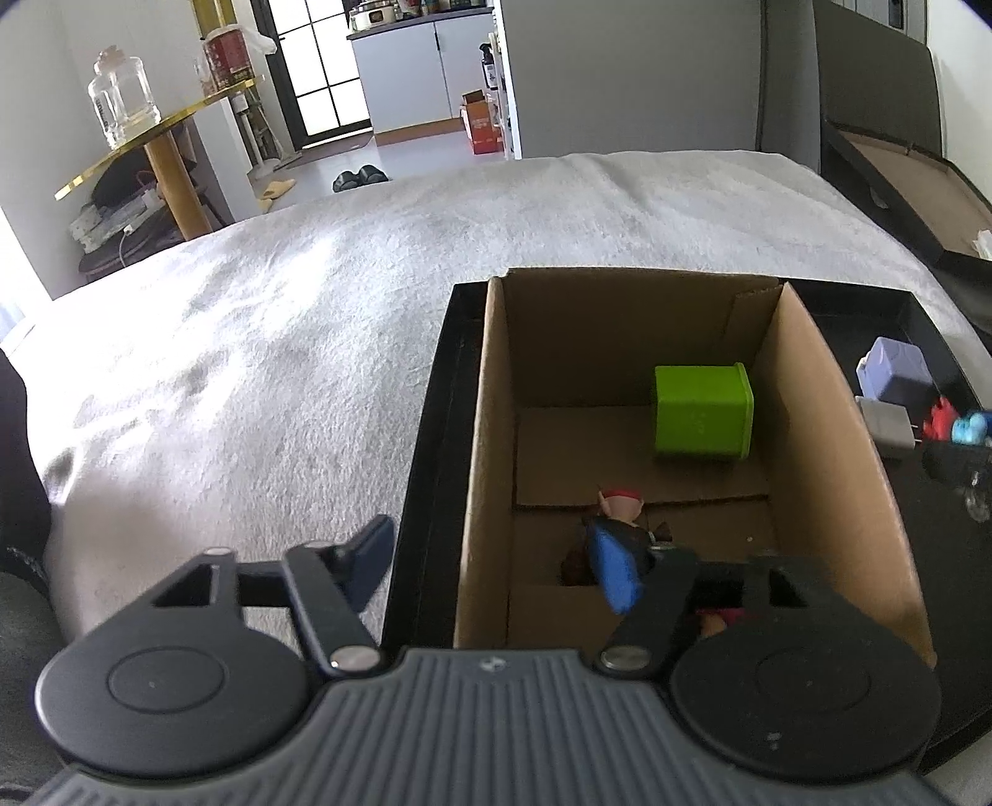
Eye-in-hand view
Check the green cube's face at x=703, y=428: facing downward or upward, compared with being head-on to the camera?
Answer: Downward.
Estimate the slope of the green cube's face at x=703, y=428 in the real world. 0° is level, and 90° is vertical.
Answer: 57 degrees.
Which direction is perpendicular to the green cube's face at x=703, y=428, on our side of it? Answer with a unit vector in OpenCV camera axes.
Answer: (-0.21, 0.25, -0.95)
